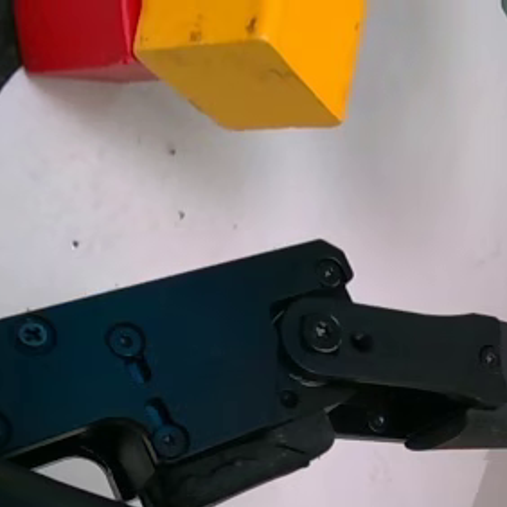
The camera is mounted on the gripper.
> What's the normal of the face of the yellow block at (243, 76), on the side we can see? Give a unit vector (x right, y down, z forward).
[-0.20, 0.94, -0.26]
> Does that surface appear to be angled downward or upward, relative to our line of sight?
Down.
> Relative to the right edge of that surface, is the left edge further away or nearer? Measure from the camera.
Further away.
